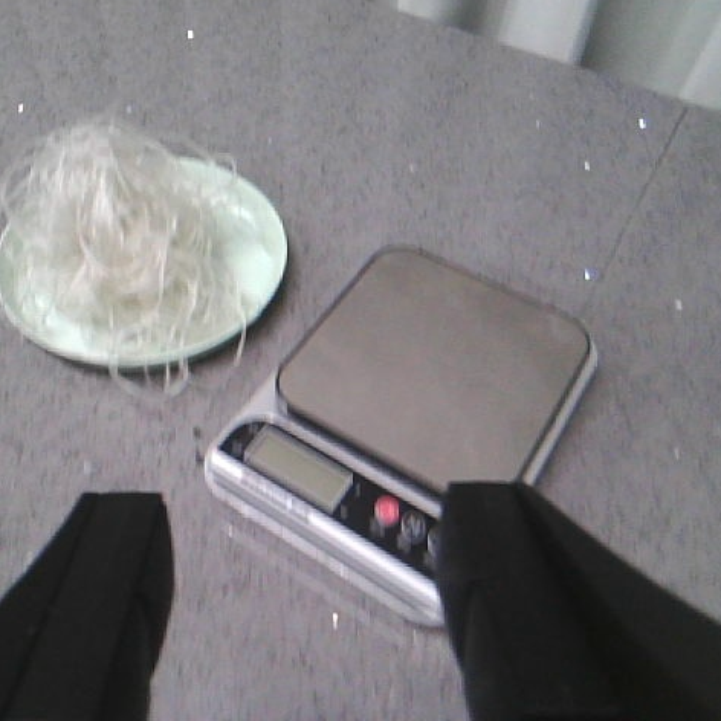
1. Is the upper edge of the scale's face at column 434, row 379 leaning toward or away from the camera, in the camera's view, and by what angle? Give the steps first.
Normal (right, down, forward): x=0.09, y=-0.58, z=-0.81
Result: 34 degrees away
